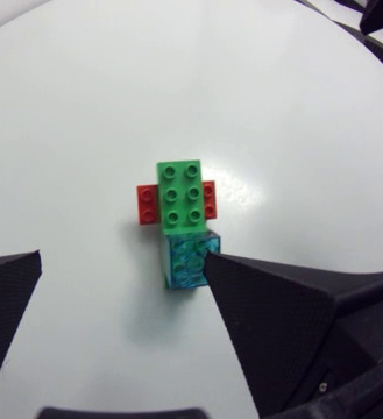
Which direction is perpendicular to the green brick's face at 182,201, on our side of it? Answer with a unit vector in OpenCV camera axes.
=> x=0.22, y=0.03, z=-0.97
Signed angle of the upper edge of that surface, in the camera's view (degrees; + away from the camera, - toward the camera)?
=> 0
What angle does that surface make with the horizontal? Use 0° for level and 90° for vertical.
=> 27 deg.
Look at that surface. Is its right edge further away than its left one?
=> Yes.
